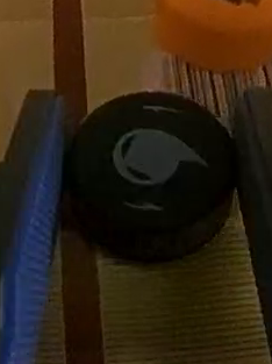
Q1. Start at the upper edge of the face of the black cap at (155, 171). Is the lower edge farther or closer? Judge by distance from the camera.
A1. Closer.

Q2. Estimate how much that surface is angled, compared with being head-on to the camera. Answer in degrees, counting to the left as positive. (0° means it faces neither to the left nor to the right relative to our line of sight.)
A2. -2

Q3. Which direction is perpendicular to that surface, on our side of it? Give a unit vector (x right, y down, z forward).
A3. [0.01, -0.33, -0.94]

